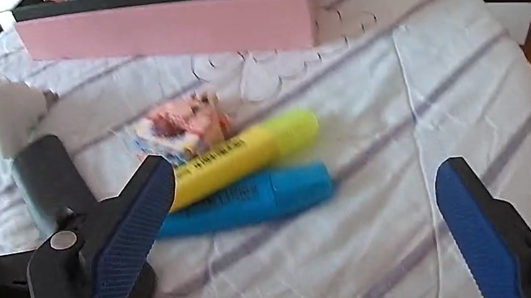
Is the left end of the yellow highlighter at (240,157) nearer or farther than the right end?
Nearer

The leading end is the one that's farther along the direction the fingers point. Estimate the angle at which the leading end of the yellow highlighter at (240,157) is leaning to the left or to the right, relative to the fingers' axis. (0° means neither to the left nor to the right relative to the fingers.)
54° right

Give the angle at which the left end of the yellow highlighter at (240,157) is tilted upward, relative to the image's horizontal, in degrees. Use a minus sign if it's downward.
-27

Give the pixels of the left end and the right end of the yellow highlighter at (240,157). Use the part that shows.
(161,196) and (317,117)

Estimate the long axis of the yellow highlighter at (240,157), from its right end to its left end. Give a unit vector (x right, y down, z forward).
(-0.83, 0.44, -0.34)

